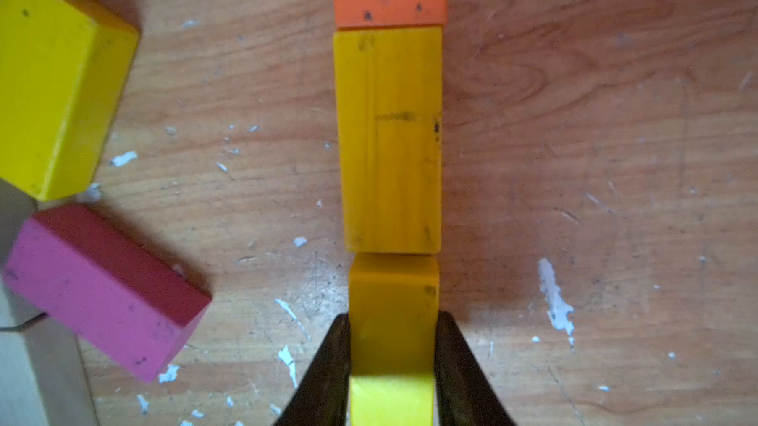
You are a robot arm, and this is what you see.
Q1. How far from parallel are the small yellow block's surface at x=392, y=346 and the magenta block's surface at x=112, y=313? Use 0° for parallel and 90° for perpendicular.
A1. 1 degree.

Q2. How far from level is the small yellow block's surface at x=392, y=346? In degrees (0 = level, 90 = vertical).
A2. 3 degrees.

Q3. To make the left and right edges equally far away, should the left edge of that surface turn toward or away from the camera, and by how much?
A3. Turn it 5 degrees toward the camera.

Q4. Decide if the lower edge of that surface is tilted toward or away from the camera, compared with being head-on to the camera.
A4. Away.

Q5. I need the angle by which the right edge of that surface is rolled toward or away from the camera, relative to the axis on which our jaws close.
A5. 3 degrees toward.

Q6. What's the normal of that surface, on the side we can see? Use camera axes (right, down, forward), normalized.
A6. x=-0.12, y=0.28, z=-0.95

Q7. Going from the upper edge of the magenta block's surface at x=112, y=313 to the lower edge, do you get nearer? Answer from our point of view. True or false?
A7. False.

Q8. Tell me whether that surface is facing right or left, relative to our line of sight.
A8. Left.

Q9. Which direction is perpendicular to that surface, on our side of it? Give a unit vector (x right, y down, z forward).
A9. x=-0.11, y=0.30, z=-0.95

